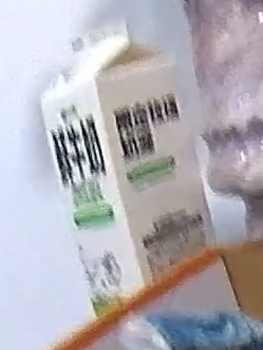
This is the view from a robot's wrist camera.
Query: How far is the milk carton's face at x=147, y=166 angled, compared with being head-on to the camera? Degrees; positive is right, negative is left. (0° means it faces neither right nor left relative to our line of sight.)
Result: 35
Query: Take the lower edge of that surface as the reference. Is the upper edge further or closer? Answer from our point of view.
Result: further
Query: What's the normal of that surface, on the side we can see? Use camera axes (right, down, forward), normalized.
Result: x=0.56, y=-0.11, z=-0.82
